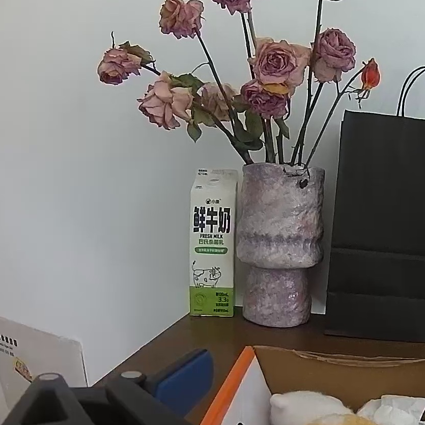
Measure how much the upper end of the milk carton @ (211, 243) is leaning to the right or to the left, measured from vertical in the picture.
0 deg
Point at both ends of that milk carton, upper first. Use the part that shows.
(213, 169) and (213, 317)
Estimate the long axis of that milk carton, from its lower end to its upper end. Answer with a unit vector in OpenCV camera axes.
[0.01, -1.00, -0.03]
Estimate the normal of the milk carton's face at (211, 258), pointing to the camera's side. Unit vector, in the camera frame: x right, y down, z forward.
[-0.14, 0.03, -0.99]
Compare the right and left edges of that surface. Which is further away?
the left edge
